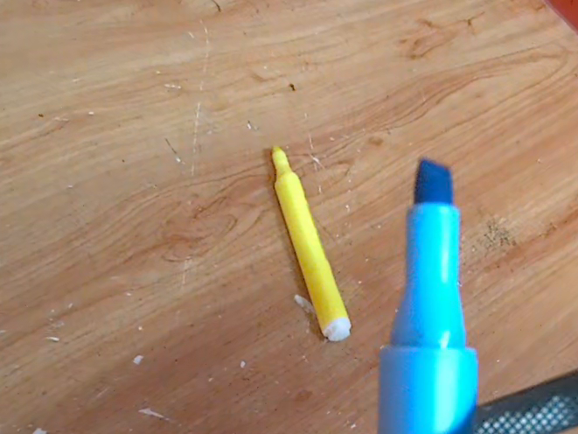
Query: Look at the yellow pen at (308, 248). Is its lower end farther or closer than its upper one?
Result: Closer.
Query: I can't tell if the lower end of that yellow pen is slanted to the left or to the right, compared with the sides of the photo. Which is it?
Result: To the right.
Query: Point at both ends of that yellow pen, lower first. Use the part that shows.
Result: (339, 341) and (275, 147)
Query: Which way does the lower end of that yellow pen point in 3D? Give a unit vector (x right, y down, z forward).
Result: x=0.25, y=0.76, z=-0.60
